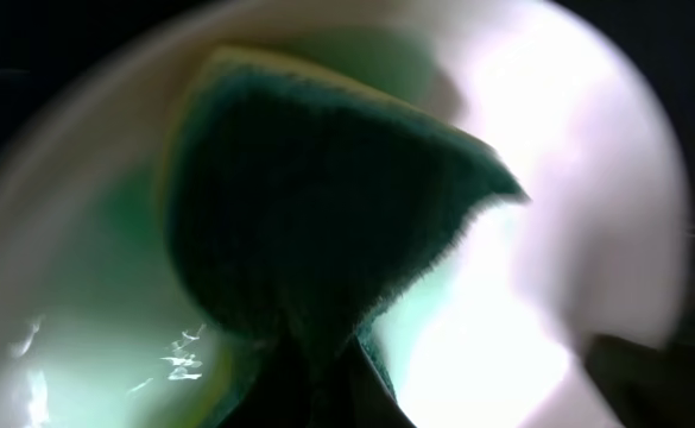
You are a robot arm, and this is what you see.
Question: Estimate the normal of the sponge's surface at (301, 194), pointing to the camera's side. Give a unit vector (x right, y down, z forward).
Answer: x=0.39, y=0.28, z=-0.88

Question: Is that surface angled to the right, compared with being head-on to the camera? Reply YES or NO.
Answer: YES

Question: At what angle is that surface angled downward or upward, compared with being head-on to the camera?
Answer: 14 deg downward

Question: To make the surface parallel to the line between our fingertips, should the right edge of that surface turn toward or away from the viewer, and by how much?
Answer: turn it 19 deg toward the viewer

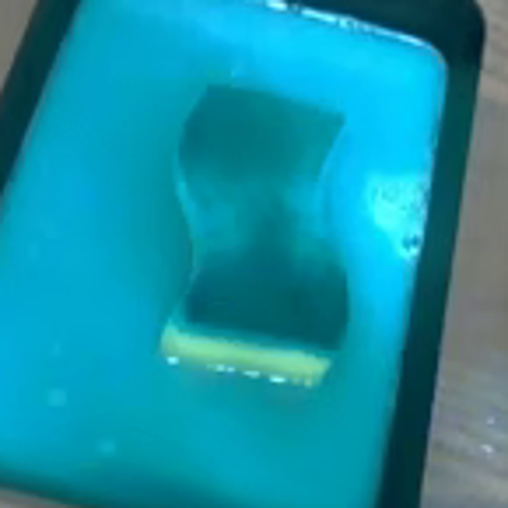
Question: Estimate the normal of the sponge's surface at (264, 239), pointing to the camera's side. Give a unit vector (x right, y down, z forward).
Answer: x=0.12, y=-0.47, z=-0.88

